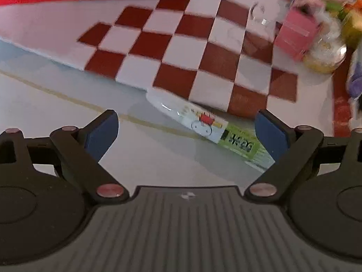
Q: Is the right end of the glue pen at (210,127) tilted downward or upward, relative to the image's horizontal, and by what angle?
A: down by 29 deg
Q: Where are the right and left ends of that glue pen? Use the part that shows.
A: (274,161) and (148,90)
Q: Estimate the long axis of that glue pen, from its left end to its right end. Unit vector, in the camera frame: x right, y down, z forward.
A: [0.84, 0.52, -0.18]
